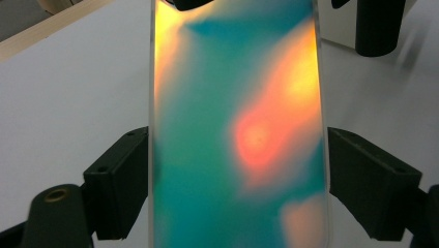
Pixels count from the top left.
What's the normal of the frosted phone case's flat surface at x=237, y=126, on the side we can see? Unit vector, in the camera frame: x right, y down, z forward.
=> [0.05, -0.06, -1.00]
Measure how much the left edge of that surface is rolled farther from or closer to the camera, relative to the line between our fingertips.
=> 3° closer
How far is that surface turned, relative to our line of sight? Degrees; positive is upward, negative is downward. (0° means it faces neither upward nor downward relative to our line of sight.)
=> 3
